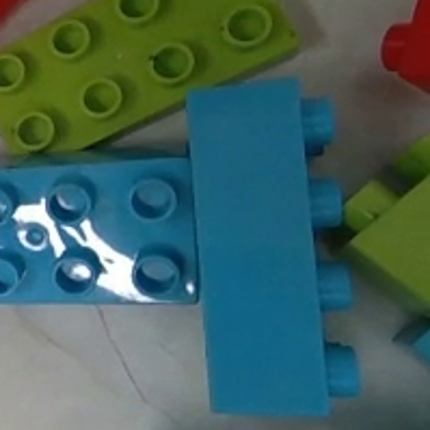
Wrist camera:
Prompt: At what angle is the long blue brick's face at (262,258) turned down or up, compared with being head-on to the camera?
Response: 2 deg up.

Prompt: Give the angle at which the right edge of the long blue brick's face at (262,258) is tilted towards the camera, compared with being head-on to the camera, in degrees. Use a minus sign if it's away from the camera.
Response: -3

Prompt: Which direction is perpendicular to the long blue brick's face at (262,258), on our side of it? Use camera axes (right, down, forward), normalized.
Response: [0.00, -0.09, -1.00]

